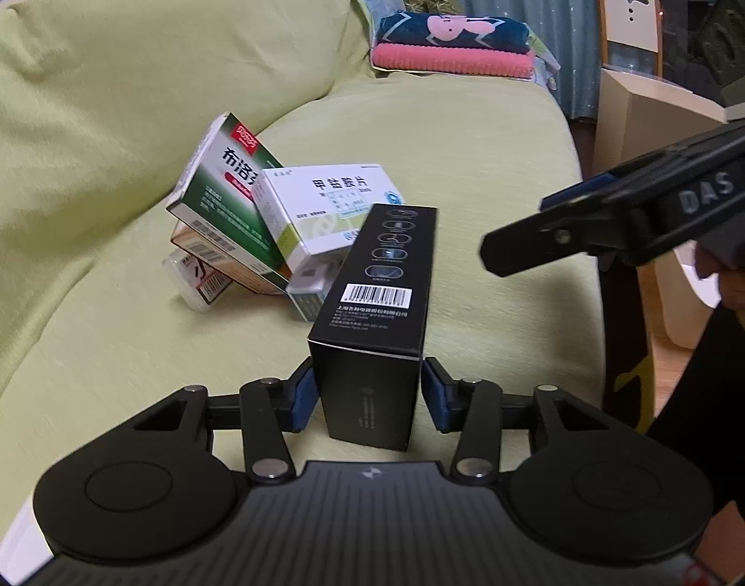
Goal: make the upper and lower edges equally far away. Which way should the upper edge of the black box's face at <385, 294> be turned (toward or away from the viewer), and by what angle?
turn it toward the viewer by 50°
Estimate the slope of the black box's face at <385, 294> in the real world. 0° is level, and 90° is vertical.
8°
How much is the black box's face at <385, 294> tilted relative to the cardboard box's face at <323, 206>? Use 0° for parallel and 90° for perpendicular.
36°
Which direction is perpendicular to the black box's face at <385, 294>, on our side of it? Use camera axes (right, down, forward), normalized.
(-0.04, -0.77, -0.64)
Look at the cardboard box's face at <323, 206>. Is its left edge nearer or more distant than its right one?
nearer
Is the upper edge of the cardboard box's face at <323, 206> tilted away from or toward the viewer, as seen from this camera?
away from the viewer
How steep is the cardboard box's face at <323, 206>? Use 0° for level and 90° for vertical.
39°
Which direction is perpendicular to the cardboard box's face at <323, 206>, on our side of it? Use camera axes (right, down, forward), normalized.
(0.50, -0.46, -0.74)
